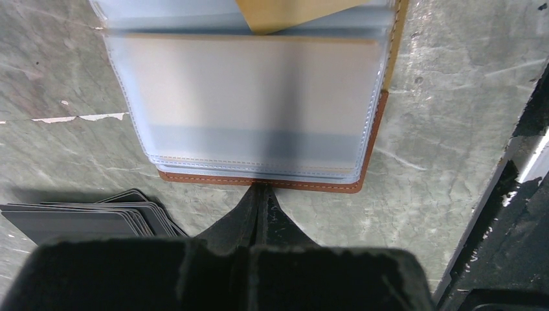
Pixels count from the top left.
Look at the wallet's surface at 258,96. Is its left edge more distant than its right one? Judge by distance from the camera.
Yes
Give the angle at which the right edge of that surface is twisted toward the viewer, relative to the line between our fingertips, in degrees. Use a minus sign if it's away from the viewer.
6
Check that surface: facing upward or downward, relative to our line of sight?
Downward
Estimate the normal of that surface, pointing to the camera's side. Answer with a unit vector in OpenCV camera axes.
(-0.12, 0.59, -0.80)
